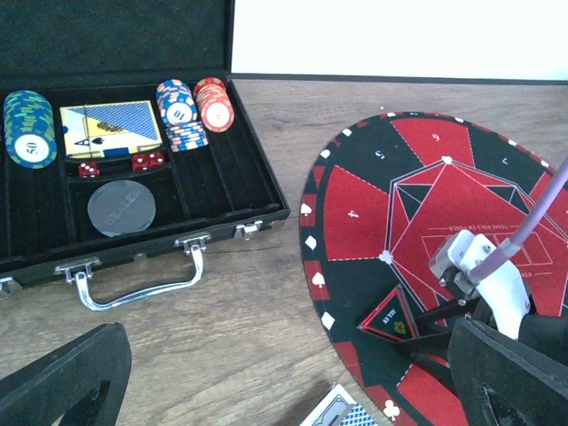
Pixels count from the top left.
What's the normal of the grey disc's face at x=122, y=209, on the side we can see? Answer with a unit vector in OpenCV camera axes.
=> [0.22, -0.49, -0.84]
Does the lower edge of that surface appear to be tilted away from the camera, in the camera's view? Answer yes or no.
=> No
